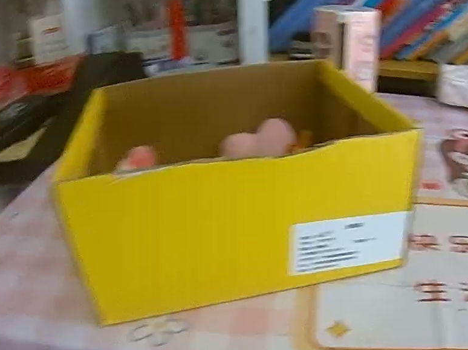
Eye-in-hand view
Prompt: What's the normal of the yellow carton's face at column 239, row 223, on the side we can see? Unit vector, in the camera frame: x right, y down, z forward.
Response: (0.16, 0.44, -0.88)

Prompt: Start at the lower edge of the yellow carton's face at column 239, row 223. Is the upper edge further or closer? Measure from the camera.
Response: Closer

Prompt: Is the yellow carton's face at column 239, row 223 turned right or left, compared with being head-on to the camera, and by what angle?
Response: 12 degrees right

